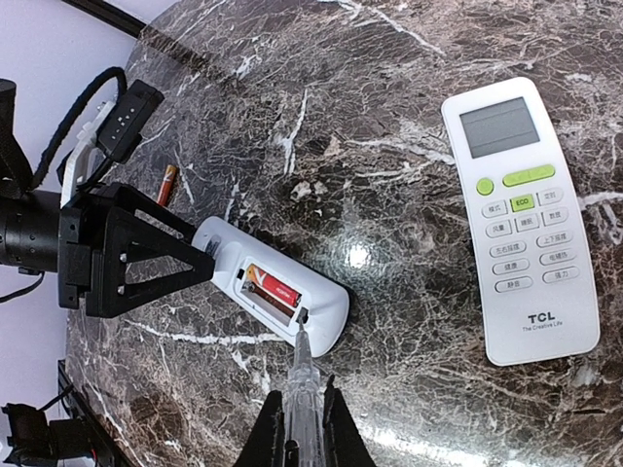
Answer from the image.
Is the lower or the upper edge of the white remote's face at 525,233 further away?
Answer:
upper
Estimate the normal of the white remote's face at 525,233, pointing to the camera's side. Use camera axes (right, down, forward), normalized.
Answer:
x=-0.56, y=-0.18, z=-0.81
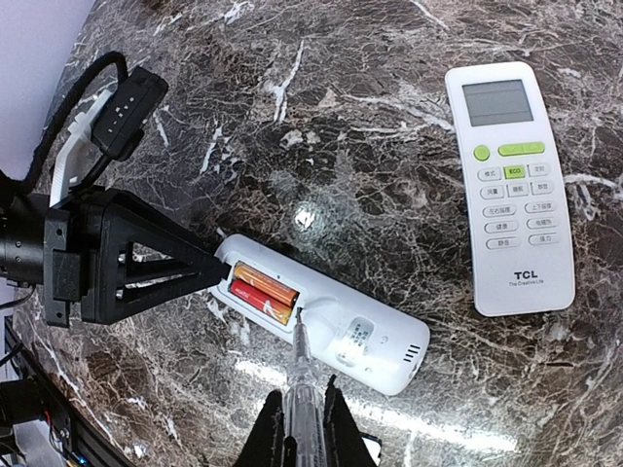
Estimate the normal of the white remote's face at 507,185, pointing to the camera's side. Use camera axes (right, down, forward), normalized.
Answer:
x=-0.39, y=-0.11, z=-0.91
